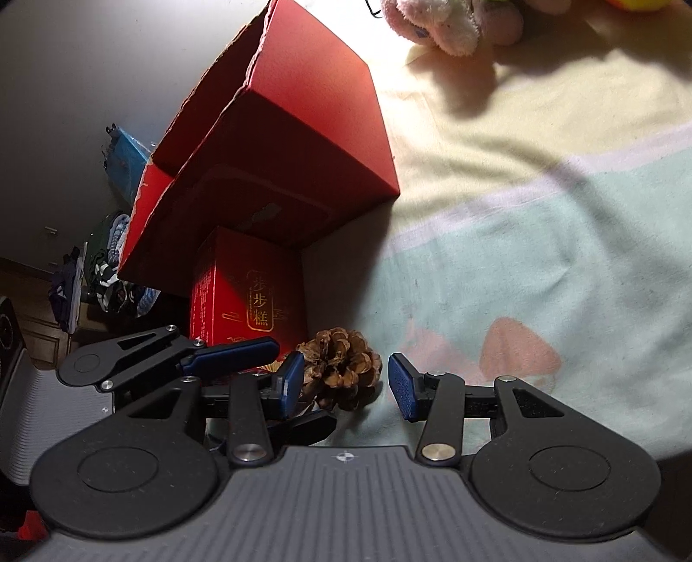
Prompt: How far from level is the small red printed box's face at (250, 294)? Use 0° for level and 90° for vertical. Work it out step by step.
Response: Normal (right, down, forward): x=0.69, y=-0.41, z=-0.60
Up: x=-0.67, y=-0.24, z=-0.70
Result: 87 degrees.

